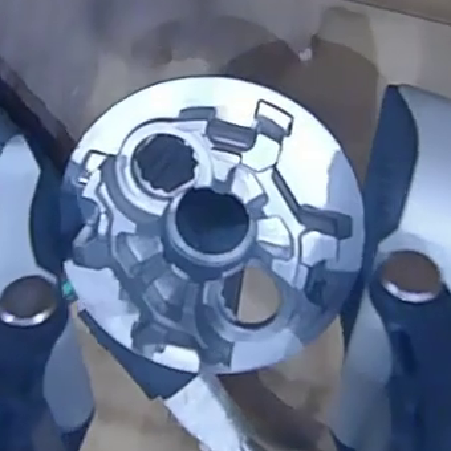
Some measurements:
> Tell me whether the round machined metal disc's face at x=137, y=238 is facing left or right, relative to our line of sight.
Left
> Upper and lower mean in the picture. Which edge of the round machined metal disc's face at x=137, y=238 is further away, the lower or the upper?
Lower
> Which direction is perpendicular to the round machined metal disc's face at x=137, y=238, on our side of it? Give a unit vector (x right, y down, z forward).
[-0.12, 0.16, -0.98]
